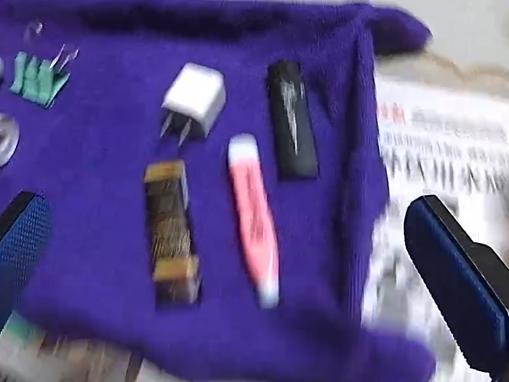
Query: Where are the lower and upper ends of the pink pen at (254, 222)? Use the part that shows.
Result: (272, 308) and (237, 135)
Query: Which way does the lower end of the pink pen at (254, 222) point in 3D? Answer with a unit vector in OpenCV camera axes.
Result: (0.19, 0.90, -0.39)
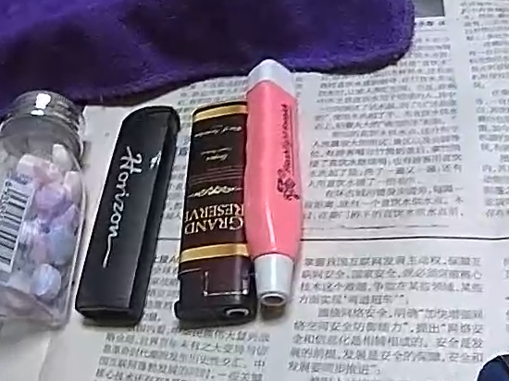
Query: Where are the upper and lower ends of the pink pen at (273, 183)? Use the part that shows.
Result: (270, 59) and (274, 307)
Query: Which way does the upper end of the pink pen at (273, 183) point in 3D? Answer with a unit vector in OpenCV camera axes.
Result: (0.00, -0.82, 0.57)
